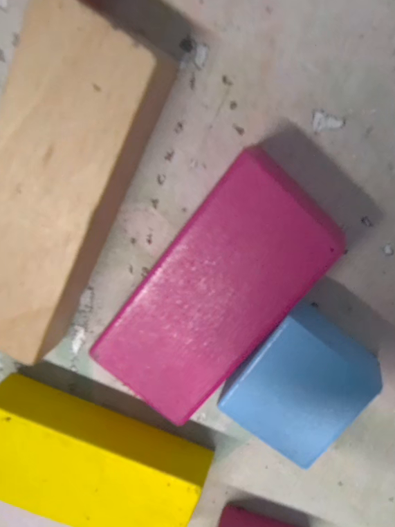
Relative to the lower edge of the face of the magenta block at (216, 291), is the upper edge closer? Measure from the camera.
Yes
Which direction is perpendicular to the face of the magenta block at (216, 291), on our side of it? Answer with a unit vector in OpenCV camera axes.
(-0.25, 0.34, -0.91)
